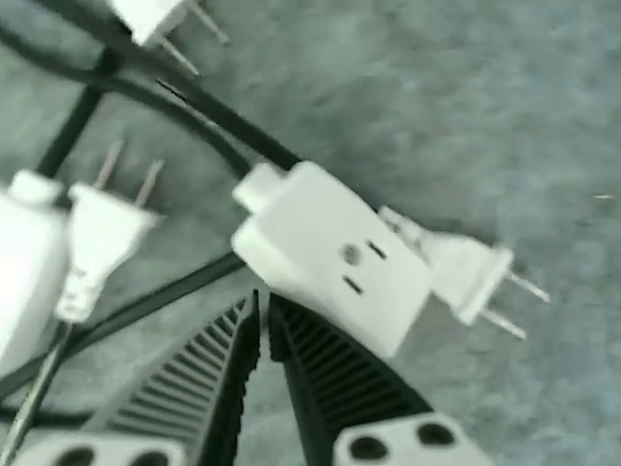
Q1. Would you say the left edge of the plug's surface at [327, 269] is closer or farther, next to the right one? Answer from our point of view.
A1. Closer.

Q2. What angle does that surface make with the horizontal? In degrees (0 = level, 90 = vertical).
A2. 30 degrees.

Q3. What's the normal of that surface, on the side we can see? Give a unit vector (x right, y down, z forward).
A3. (0.39, -0.19, -0.90)

